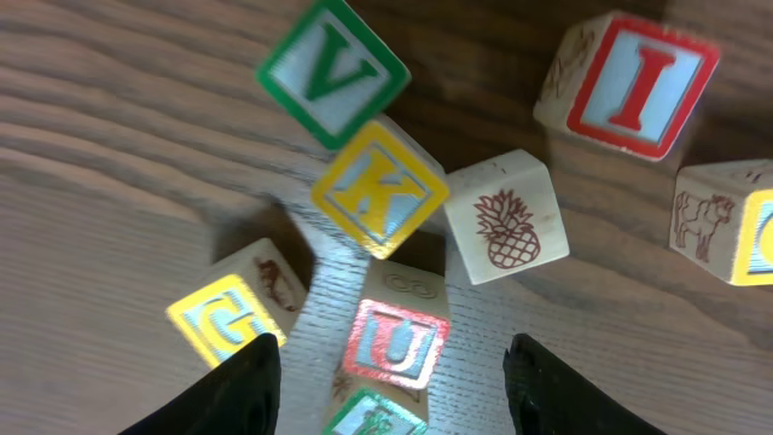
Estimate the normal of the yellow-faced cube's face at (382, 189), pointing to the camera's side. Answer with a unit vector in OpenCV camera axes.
x=-0.05, y=0.31, z=-0.95
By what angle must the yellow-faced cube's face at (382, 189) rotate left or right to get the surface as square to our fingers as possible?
turn it 2 degrees right
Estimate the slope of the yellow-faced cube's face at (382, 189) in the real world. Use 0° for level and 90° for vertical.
1 degree
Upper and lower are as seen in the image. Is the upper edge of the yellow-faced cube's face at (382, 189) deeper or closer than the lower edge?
closer
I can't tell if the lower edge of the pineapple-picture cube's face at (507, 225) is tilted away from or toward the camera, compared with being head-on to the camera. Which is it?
away
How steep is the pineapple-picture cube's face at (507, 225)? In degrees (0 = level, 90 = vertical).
1 degree
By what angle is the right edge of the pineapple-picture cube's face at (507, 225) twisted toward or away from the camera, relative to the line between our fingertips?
3 degrees toward
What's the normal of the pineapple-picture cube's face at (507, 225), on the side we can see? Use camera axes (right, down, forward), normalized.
x=-0.06, y=0.32, z=-0.95
